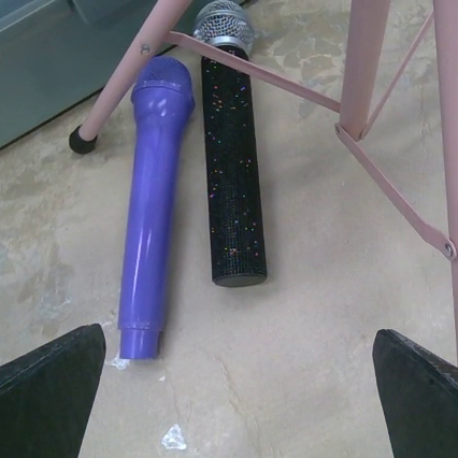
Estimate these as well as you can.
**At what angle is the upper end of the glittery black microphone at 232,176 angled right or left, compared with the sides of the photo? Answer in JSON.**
{"direction": "left", "degrees": 4}

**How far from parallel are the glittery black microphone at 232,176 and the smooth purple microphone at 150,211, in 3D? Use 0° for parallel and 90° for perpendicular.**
8 deg

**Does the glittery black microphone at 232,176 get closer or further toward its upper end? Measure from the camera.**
further

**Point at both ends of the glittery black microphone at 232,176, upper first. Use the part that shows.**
223,56 and 241,286

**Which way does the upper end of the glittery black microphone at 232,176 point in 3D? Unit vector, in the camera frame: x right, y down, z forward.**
[-0.07, -0.94, 0.35]

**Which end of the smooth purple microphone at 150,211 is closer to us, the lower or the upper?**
lower

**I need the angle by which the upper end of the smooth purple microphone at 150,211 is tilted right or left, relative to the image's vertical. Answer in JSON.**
{"direction": "right", "degrees": 5}

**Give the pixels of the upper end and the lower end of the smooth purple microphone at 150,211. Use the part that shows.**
164,56 and 138,360

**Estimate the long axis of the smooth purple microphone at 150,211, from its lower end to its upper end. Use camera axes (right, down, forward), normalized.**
[0.05, -0.96, 0.28]

